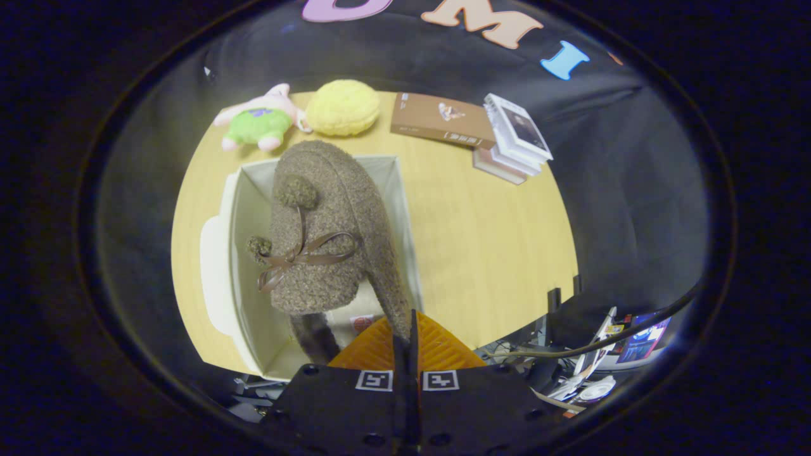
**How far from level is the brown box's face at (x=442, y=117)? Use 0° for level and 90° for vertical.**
7°

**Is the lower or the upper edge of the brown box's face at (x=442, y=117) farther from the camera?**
the upper edge

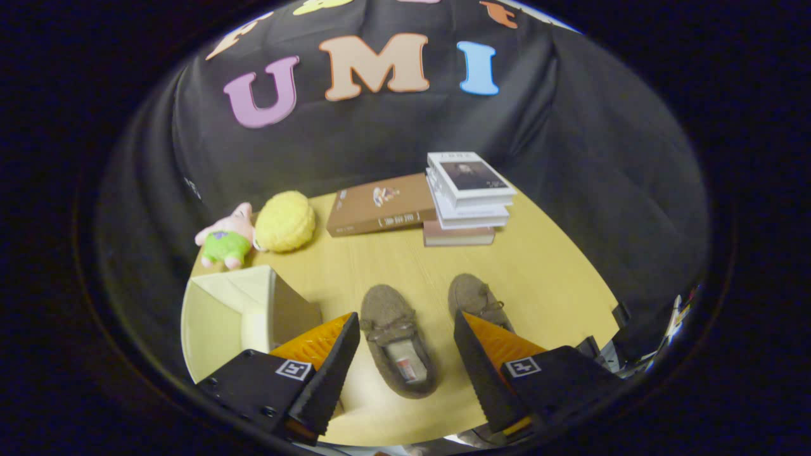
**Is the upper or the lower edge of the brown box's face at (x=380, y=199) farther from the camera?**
the upper edge

